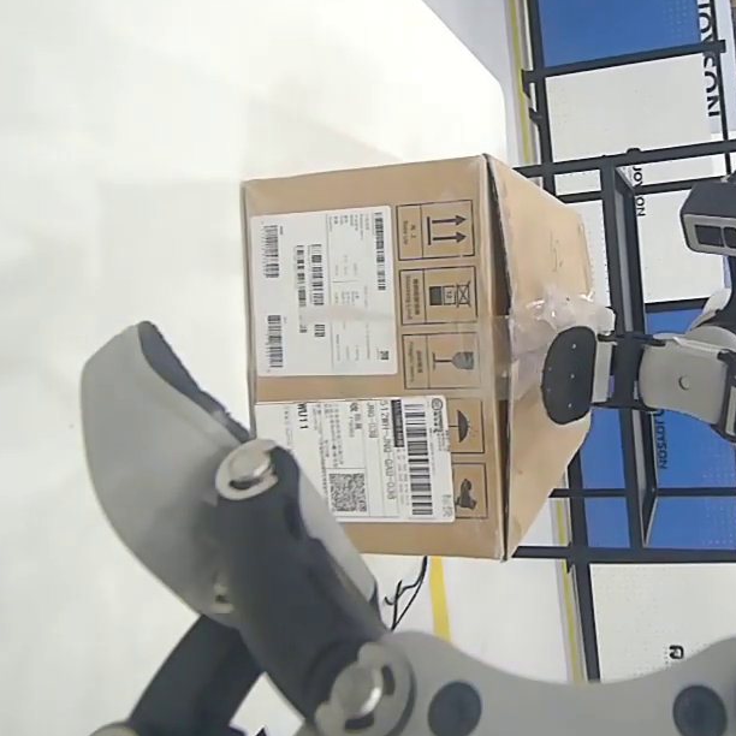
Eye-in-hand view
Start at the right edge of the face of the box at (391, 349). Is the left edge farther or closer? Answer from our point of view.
farther
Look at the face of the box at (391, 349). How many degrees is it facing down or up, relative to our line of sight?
6° down
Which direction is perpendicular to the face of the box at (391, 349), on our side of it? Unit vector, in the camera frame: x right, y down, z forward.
(-0.50, 0.12, -0.86)
